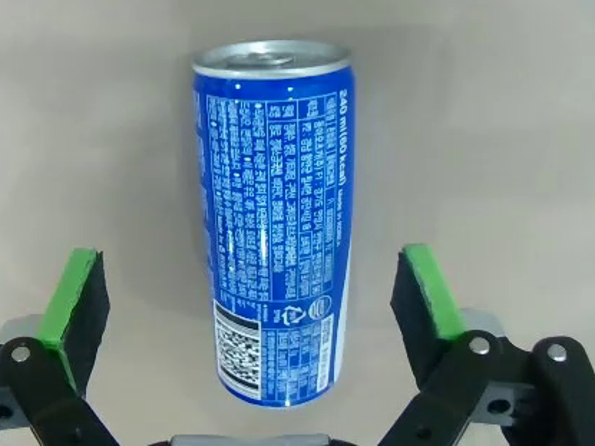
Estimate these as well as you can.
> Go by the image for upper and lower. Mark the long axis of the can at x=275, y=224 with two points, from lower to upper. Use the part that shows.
x=273, y=406 and x=272, y=41
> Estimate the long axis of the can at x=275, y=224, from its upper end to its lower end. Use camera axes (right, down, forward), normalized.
(-0.01, 0.89, 0.45)
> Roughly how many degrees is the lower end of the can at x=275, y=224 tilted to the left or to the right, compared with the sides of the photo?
0 degrees
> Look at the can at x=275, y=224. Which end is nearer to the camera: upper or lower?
the upper end
